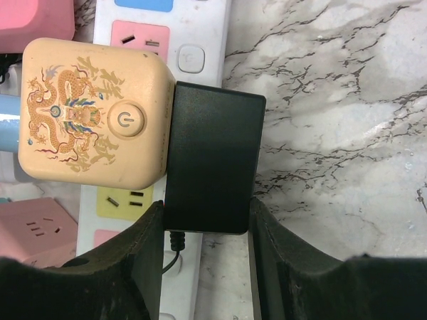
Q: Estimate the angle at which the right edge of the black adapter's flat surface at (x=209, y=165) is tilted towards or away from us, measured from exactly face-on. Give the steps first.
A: Normal (right, down, forward): x=0.07, y=0.21, z=-0.97
Result: Away by 3 degrees
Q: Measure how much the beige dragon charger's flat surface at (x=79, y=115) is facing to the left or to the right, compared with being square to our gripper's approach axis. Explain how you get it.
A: Normal (right, down, forward): x=0.01, y=0.06, z=-1.00
Fingers: x=0.02, y=-0.73, z=0.68
Result: Right by 5 degrees
